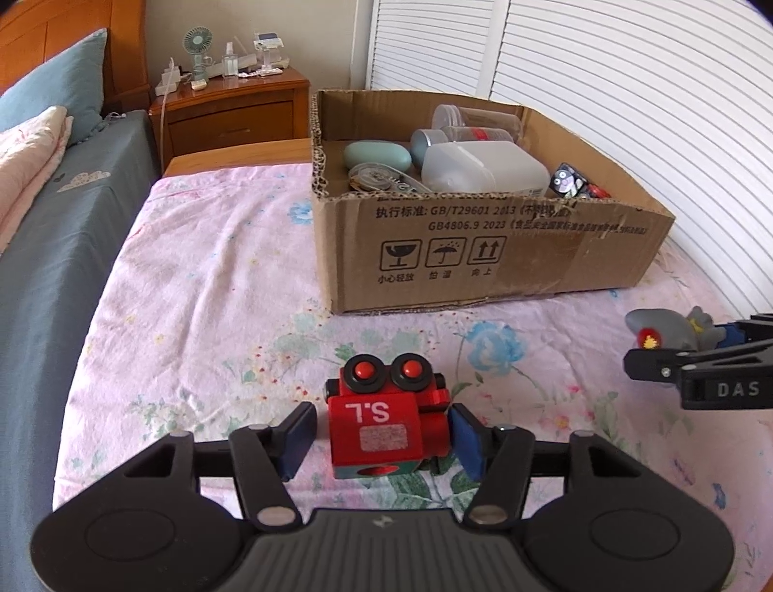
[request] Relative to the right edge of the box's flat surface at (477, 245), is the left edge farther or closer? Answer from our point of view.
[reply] Closer
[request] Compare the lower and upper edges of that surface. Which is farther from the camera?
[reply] Lower
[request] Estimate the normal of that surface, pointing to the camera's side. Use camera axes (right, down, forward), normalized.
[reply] x=0.21, y=0.70, z=-0.68
